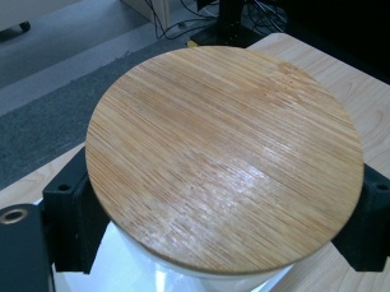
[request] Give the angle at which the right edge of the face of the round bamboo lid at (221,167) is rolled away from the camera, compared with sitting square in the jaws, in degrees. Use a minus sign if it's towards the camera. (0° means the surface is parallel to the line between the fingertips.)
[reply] -1
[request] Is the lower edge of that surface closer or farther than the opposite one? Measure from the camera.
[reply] Closer
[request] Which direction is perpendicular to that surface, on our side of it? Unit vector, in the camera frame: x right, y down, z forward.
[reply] [0.04, -0.53, -0.85]
